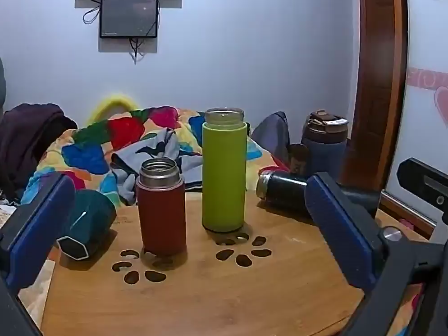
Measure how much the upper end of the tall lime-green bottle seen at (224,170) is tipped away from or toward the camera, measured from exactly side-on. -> toward by 25 degrees
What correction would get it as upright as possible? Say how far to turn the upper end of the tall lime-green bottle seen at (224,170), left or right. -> turn it right by 2 degrees
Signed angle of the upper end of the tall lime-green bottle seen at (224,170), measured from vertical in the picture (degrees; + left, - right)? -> 0
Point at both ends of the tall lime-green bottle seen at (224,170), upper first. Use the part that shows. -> (223,108) and (224,232)
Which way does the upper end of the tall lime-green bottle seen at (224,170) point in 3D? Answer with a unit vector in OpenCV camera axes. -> (-0.01, -0.92, -0.39)
